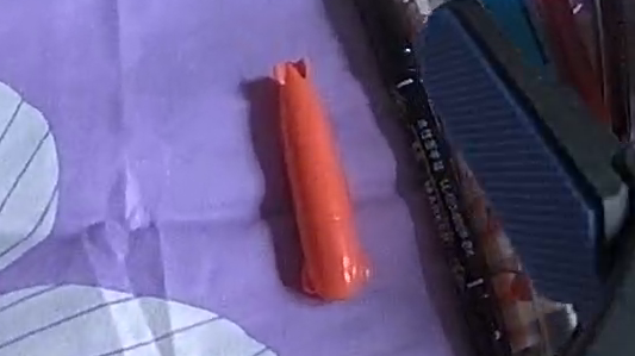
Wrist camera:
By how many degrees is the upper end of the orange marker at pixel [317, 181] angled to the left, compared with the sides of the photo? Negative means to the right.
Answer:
13
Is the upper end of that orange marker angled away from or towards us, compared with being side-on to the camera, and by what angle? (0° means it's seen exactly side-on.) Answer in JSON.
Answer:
{"direction": "away", "degrees": 18}
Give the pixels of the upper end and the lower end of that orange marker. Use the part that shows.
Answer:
[289, 61] and [343, 299]
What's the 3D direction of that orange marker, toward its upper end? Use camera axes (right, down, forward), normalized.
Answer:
[-0.23, -0.93, 0.30]
